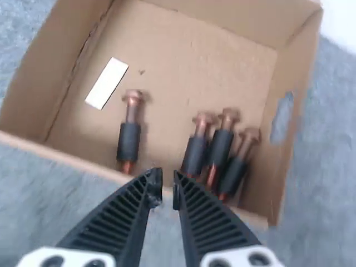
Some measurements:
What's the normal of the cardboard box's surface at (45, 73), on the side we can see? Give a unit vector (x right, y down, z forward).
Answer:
x=0.93, y=0.37, z=-0.07
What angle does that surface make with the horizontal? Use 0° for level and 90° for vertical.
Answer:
83°.
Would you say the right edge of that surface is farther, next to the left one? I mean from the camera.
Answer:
Yes.
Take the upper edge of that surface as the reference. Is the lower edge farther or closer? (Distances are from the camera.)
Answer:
Farther.
